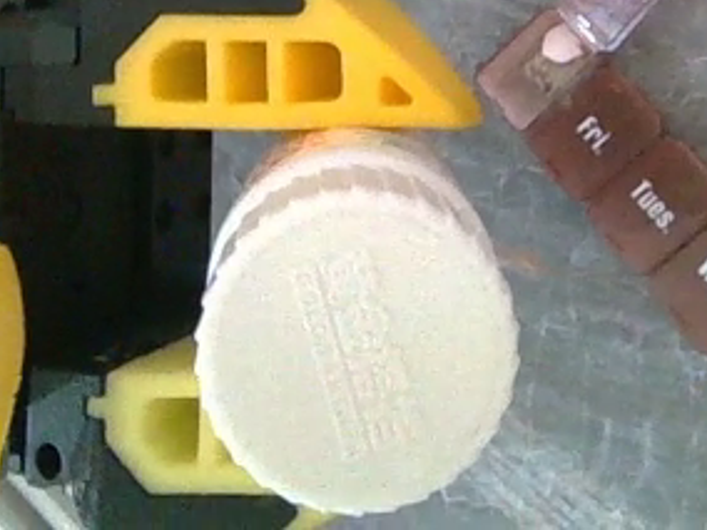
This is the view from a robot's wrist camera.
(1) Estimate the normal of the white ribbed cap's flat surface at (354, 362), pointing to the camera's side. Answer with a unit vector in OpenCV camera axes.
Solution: (-0.05, 0.27, -0.96)
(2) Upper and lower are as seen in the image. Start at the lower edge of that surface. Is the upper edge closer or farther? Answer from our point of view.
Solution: closer
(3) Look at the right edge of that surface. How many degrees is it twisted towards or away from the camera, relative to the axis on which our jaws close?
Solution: 2° towards
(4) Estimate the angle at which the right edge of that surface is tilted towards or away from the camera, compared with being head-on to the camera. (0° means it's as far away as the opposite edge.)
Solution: 3° towards
